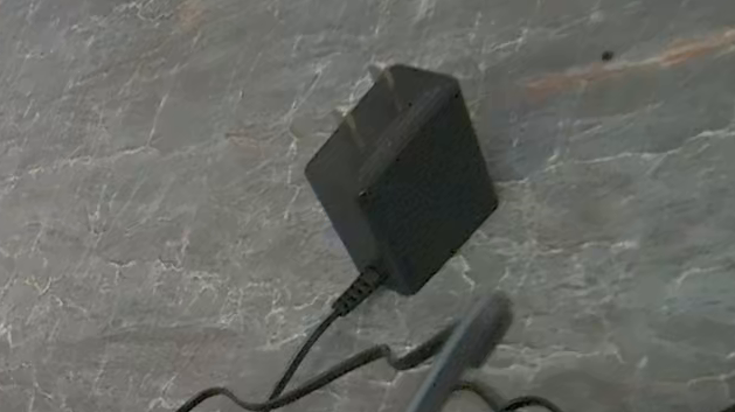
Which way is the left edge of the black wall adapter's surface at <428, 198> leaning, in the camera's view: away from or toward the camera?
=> Toward the camera.
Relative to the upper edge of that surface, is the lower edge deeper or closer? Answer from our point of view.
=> Deeper.
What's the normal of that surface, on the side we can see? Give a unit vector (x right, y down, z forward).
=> [0.67, 0.31, -0.67]
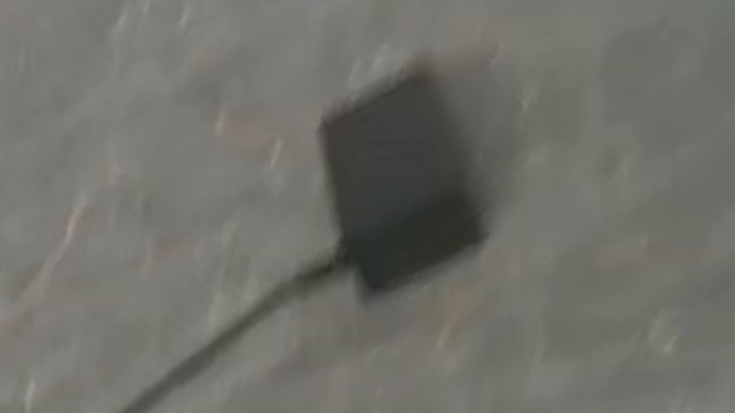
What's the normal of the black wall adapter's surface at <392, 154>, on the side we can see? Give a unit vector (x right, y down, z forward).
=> [-0.36, -0.65, -0.67]
